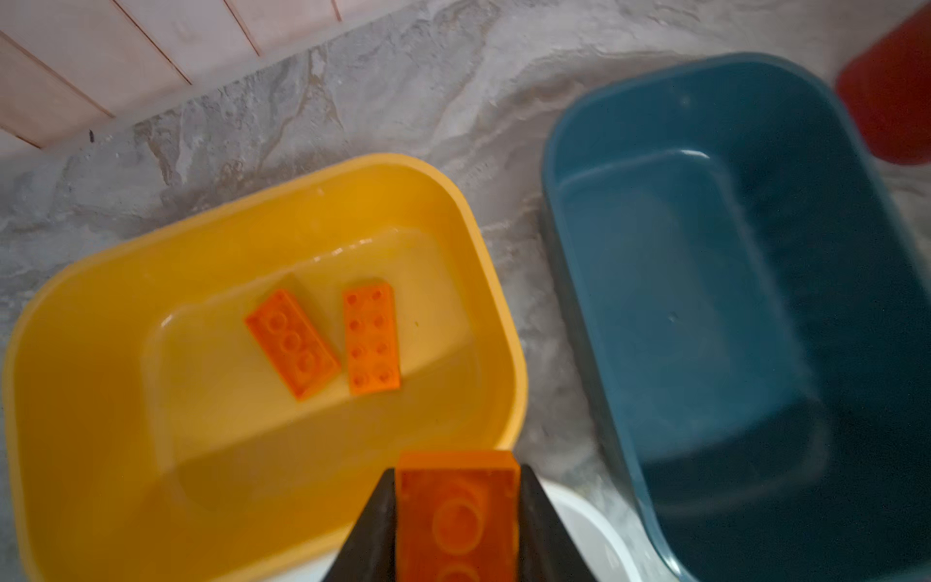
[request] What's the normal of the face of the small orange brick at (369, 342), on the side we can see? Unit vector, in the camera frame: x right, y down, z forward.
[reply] [-0.02, -0.17, -0.99]
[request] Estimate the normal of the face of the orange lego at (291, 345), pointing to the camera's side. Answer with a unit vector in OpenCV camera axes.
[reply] [0.04, -0.23, -0.97]
